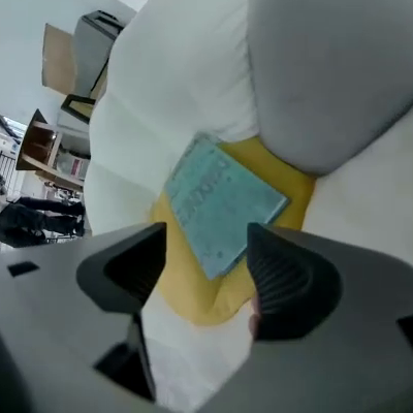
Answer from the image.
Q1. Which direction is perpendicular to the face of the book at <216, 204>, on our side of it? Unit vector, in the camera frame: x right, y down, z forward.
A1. [-0.69, -0.11, -0.72]

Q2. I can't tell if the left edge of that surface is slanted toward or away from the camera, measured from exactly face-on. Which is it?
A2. Away

